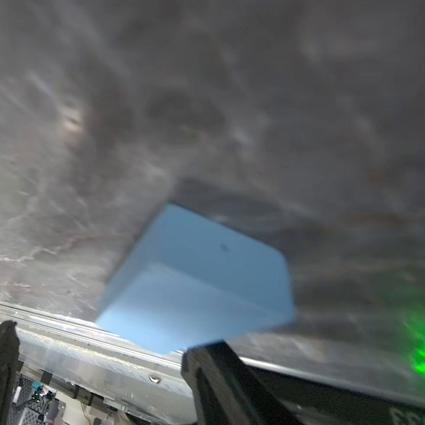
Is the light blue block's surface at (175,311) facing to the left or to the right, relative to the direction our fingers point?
To the left.
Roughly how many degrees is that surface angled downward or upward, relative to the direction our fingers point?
21° downward.
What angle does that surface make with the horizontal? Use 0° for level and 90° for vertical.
2°.
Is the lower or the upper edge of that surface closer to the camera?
The upper edge.
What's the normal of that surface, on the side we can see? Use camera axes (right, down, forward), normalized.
x=-0.02, y=0.73, z=-0.68
